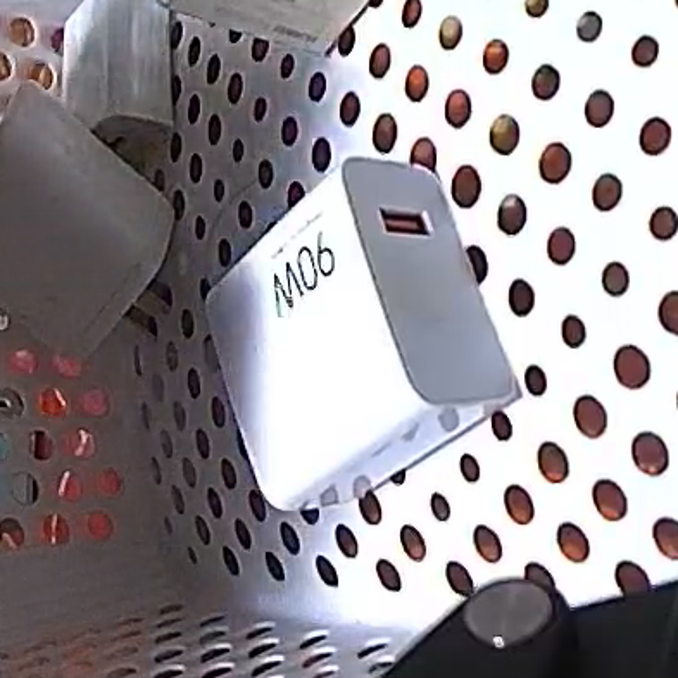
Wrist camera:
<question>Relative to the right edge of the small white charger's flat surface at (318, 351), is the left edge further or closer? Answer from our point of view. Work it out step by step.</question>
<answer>Normal (right, down, forward): x=-0.76, y=0.07, z=-0.64
Result: further</answer>
